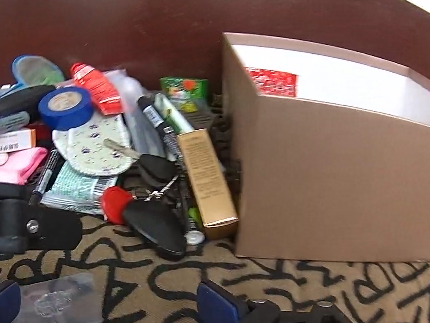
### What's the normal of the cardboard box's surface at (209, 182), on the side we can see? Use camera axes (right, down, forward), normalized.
(-0.01, -0.50, -0.87)

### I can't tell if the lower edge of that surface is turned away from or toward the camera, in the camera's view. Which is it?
Toward

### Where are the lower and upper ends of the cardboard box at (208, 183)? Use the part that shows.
(225, 237) and (190, 130)

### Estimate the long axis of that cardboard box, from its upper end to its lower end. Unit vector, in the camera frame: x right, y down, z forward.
(0.30, 0.82, -0.48)

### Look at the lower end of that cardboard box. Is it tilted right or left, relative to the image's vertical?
Right

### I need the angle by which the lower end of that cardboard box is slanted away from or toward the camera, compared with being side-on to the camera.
Toward by 26°

